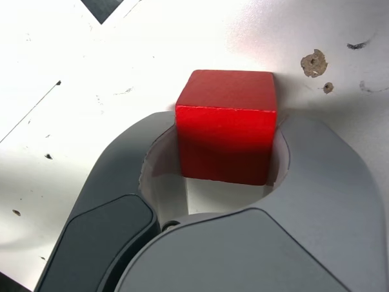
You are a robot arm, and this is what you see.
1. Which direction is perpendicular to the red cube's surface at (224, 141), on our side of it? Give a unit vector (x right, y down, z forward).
(-0.22, 0.53, -0.82)
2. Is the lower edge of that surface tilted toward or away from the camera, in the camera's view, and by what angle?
31 degrees away from the camera
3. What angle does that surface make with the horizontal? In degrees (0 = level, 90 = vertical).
5 degrees
